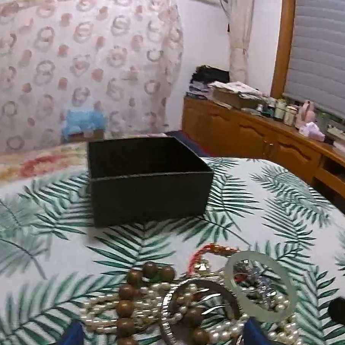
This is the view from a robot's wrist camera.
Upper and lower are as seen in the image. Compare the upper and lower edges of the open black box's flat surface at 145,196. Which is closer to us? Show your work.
Normal (right, down, forward): (0.31, 0.45, -0.84)
Result: the upper edge
